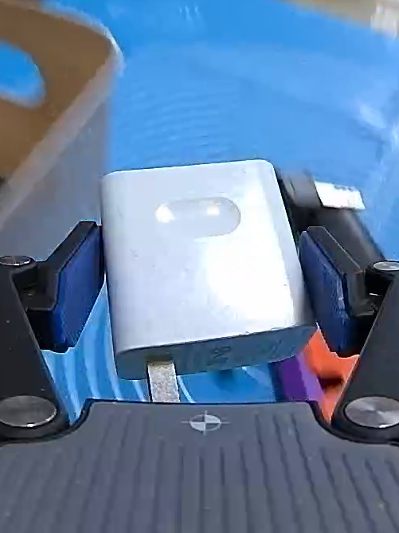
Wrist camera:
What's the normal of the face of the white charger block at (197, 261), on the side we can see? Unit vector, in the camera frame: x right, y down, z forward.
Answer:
[0.01, -0.51, -0.86]
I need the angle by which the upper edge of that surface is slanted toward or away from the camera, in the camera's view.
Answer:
Away by 31°
